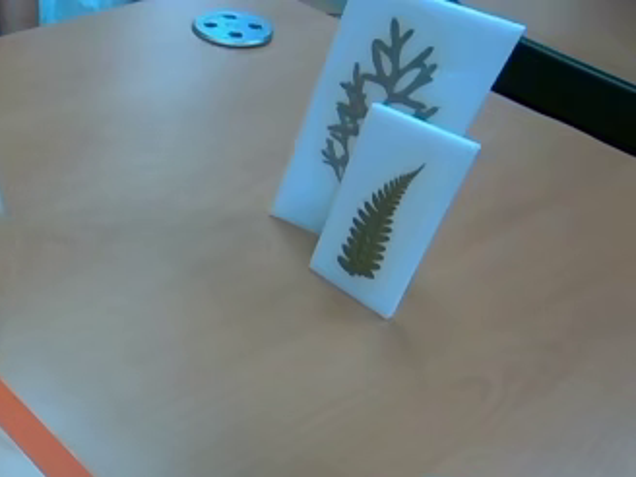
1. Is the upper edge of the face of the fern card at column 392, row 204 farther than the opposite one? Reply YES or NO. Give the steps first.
Normal (right, down, forward): x=-0.53, y=0.21, z=-0.82
Result: NO
